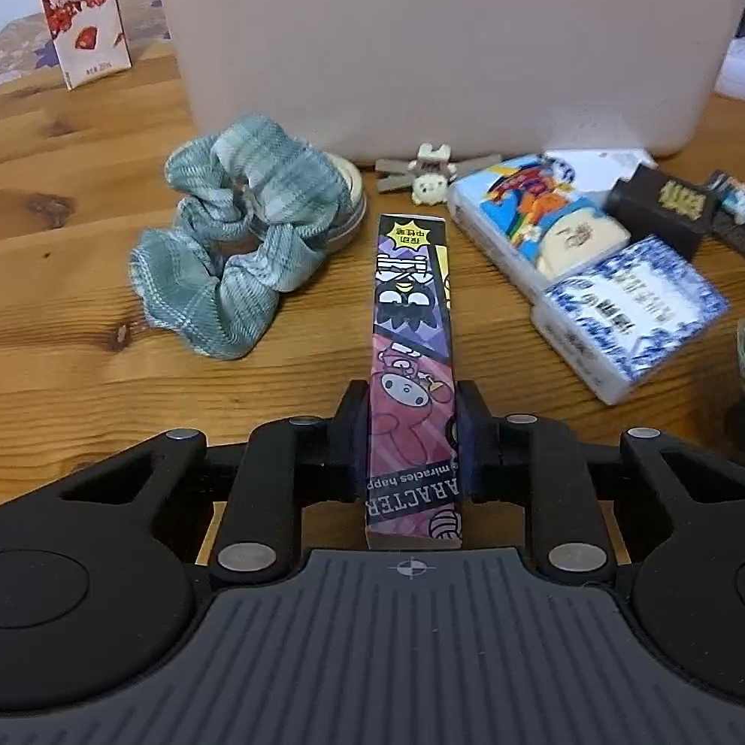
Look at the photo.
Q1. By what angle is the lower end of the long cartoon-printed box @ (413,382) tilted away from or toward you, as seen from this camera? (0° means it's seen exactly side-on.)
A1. 40 degrees toward me

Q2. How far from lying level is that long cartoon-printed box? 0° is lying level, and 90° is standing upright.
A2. 4 degrees

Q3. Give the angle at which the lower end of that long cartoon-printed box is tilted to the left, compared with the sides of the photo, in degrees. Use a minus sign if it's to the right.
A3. 0

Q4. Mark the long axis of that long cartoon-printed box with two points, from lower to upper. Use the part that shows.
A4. (413,548) and (413,214)

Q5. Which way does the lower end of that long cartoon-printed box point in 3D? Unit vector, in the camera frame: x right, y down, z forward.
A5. [-0.05, 0.80, -0.60]

